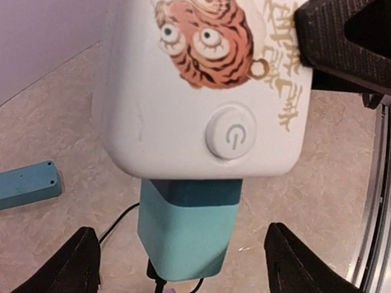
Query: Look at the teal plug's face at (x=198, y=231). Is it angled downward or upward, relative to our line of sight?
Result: Downward
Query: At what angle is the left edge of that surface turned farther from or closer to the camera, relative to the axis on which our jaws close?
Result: 15° closer to the camera
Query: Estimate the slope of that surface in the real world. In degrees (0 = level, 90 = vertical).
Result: 61°
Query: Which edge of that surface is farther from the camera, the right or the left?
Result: The right edge
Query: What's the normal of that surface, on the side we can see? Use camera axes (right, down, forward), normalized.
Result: (0.31, 0.35, -0.88)
